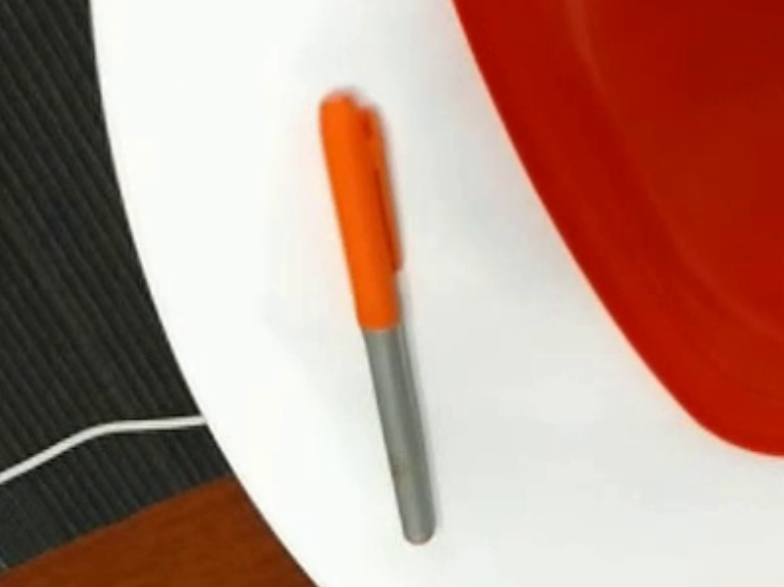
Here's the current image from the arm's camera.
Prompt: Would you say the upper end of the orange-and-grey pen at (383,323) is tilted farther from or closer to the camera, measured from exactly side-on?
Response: Closer to the camera

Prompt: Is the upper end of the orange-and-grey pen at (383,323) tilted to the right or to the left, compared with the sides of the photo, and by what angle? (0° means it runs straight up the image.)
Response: 10° to the left

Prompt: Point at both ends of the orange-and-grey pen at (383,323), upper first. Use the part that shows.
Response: (343,90) and (422,543)

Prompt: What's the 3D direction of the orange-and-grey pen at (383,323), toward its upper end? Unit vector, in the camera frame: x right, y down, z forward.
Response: [-0.16, -0.89, -0.42]

